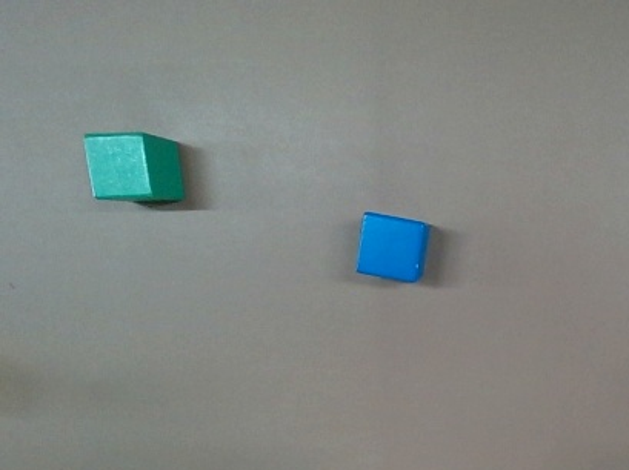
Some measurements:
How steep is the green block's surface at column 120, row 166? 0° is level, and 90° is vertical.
2°
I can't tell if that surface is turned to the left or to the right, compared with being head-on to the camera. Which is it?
left
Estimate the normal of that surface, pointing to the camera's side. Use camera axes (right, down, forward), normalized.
(-0.28, -0.01, -0.96)
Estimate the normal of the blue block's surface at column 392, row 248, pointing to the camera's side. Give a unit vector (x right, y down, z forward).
(-0.31, 0.01, -0.95)
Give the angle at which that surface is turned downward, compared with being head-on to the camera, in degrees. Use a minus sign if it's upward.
1
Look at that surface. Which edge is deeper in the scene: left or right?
left
